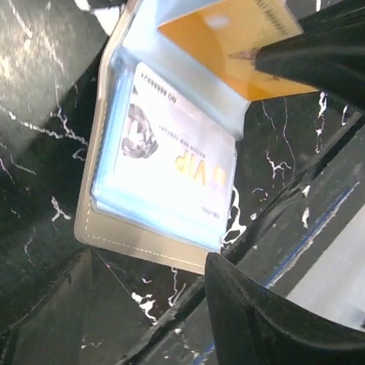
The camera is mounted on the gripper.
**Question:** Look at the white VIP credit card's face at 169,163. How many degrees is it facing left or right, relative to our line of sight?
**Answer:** right by 50°

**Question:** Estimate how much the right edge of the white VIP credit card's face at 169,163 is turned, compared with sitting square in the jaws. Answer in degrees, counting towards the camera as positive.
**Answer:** -47

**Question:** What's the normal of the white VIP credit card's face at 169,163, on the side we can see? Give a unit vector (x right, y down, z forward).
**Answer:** (0.78, 0.00, -0.62)

